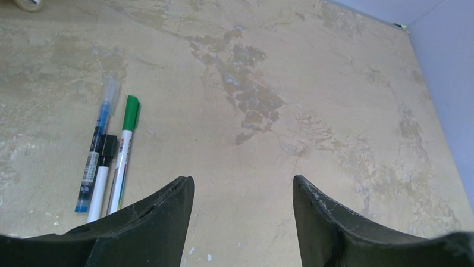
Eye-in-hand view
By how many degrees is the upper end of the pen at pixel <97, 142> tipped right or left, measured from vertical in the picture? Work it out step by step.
Ends: upper <114, 77>; lower <79, 212>
Result: 14° right

